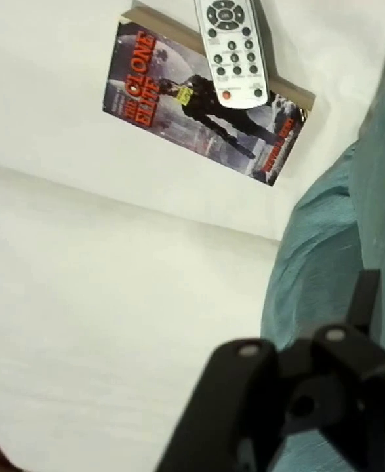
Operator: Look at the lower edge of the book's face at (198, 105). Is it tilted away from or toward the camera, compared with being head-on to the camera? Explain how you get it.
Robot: Normal (right, down, forward): [-0.30, 0.65, -0.70]
Result: Away from the camera
